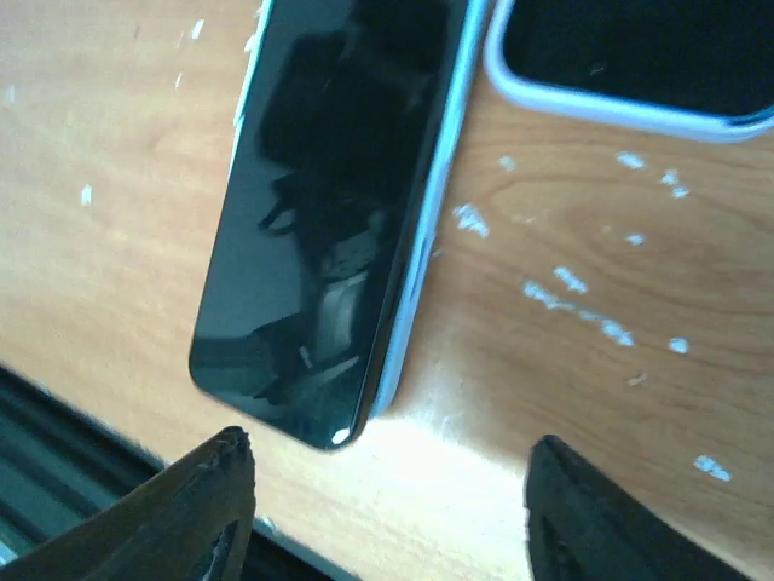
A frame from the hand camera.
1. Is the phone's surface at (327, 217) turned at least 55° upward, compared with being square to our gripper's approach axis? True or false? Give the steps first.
Normal (right, down, forward): (-0.41, -0.03, -0.91)
Fingers: (0.01, -0.47, 0.88)
Result: false
